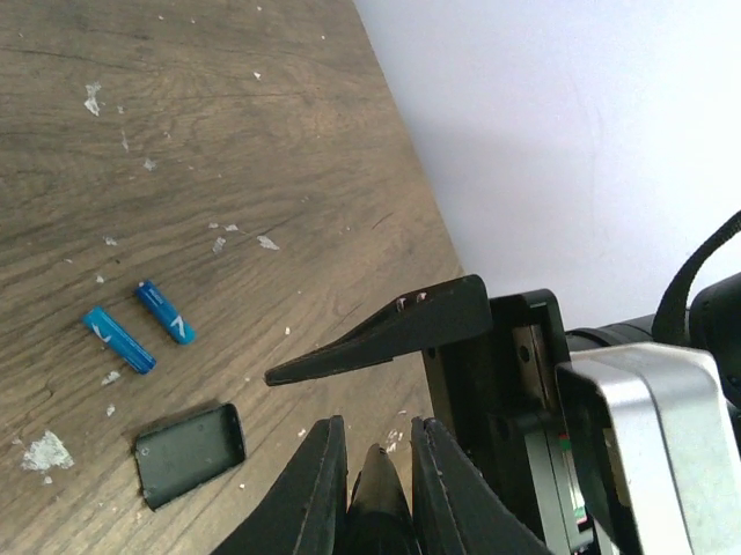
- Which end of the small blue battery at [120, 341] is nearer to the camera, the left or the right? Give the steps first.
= Ends: right [151, 368]; left [88, 312]
Axis, left to right (right, down, forward): (0.52, 0.74, 0.43)
Result: left
